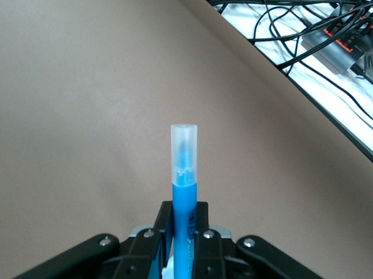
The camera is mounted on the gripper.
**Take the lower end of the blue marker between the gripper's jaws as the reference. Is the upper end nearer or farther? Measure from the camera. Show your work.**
Ends: upper column 184, row 124; lower column 184, row 278
Axis, lower to upper (right, down, forward): [0.01, -1.00, -0.10]
Result: nearer

